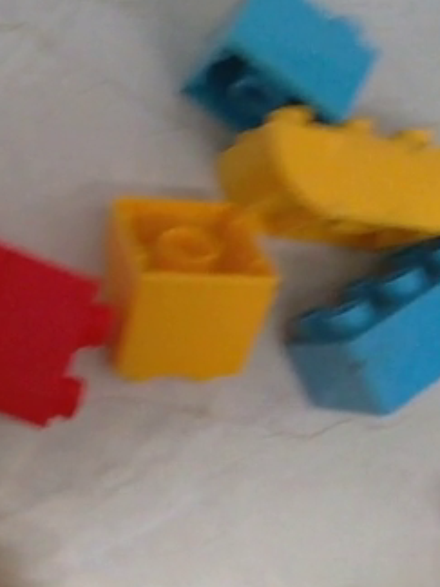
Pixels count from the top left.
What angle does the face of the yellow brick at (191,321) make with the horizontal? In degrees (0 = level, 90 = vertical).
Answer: 41°
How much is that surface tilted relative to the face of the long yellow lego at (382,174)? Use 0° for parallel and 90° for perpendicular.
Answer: 41°
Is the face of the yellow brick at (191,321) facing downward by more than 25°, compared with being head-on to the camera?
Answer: yes
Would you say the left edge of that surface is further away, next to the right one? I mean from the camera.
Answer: no
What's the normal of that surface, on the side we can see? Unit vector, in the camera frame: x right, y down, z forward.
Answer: x=0.30, y=0.59, z=-0.75
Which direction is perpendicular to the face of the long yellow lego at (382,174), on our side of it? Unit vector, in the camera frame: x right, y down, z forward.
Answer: x=0.40, y=-0.08, z=-0.91
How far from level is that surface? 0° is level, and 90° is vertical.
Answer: 0°
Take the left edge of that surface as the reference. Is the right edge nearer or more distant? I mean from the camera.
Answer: more distant
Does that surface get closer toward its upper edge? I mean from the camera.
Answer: no
